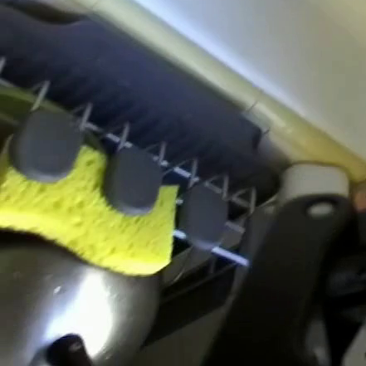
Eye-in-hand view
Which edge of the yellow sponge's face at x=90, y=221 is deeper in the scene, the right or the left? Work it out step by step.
Normal (right, down, forward): [0.58, -0.46, -0.68]
Result: right
